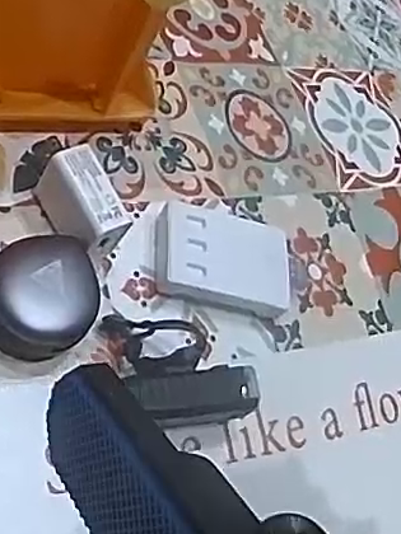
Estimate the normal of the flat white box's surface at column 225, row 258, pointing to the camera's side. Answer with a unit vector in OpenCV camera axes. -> (0.44, -0.46, -0.77)
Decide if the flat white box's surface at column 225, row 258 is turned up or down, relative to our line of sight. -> up
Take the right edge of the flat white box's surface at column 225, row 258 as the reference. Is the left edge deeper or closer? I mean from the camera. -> closer
